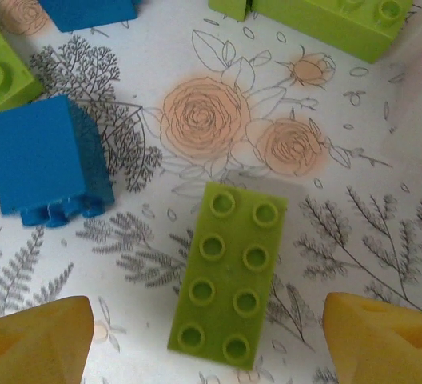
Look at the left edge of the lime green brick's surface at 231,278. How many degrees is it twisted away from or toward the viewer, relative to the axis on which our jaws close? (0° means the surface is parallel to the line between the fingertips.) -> away from the viewer by 3°
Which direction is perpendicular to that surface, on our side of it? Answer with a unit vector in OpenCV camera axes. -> [-0.03, -0.16, -0.99]
